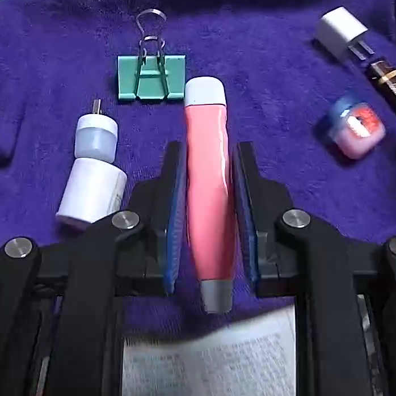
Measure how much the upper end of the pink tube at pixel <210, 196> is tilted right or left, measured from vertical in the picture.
4° left
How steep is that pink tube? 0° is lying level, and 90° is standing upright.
7°
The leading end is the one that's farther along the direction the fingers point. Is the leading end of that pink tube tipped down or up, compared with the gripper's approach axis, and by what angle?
42° up
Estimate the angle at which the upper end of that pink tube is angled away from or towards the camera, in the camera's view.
13° away from the camera
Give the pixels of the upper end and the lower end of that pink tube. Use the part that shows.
<203, 77> and <218, 313>
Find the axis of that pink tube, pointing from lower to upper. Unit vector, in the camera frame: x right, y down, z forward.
[-0.05, -0.98, 0.20]
